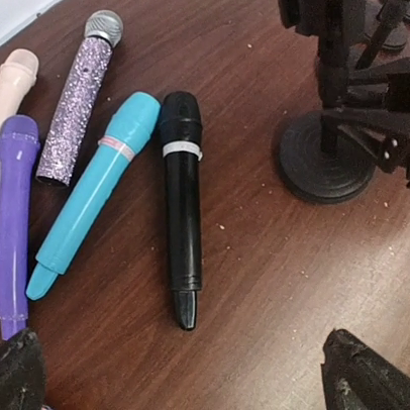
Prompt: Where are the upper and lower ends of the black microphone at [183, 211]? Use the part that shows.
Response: [178, 92] and [188, 329]

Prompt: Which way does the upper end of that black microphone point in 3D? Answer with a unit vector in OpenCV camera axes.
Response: (-0.06, -0.97, 0.24)

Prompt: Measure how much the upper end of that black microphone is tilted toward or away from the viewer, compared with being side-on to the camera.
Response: 15 degrees away from the viewer.

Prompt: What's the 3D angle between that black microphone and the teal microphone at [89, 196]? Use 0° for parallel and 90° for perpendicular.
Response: 29 degrees.

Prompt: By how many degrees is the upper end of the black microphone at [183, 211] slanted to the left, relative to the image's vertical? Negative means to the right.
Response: 2

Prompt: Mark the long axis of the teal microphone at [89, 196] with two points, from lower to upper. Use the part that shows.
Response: [32, 299] and [151, 96]

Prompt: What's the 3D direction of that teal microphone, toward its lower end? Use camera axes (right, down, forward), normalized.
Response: (-0.44, 0.87, -0.25)

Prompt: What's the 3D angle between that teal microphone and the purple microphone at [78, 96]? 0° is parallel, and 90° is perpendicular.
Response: 18 degrees.

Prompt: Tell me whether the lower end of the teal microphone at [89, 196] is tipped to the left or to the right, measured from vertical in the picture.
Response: To the left.

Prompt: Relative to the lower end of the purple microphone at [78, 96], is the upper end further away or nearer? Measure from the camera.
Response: Further away.

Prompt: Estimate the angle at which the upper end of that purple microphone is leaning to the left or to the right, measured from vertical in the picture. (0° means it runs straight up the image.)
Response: 20 degrees to the right.

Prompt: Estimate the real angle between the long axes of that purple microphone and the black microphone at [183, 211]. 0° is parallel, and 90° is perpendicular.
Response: 12 degrees.

